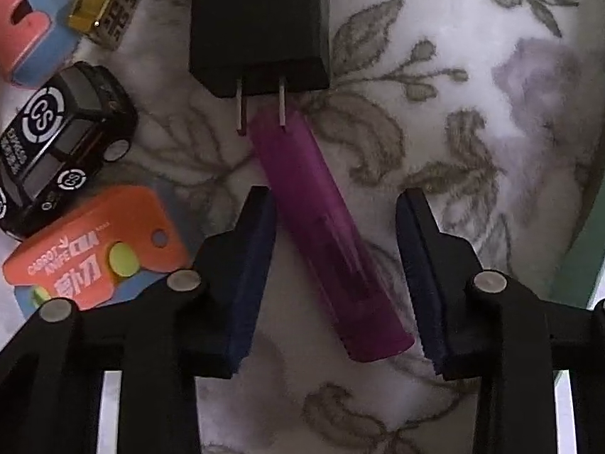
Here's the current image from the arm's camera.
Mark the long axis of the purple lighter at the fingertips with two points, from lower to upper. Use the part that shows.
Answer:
<387, 359> and <266, 108>
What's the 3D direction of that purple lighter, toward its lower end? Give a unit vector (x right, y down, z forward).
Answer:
(0.42, 0.91, -0.05)
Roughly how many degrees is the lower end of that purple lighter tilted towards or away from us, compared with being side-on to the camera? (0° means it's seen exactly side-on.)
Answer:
towards by 1 degree
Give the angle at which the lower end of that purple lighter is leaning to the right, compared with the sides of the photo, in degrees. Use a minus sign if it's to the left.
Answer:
26
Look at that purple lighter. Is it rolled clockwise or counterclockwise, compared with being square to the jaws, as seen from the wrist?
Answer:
CCW
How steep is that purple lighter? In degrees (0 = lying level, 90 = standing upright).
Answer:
0 degrees
